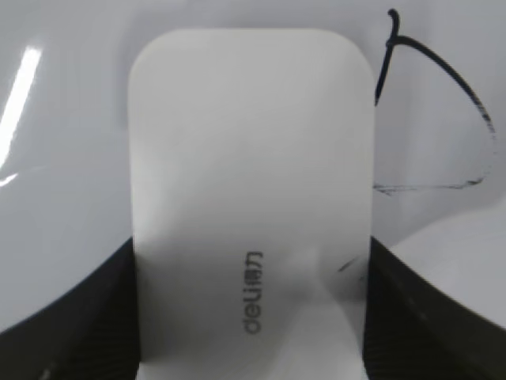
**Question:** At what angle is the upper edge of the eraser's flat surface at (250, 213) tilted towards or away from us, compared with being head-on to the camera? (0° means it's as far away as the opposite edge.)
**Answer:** Towards us by 13 degrees

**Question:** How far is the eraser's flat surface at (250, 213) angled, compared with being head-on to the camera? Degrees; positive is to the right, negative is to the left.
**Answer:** 0

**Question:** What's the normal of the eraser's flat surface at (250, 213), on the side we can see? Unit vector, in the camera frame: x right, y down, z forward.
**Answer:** (0.01, 0.16, -0.99)

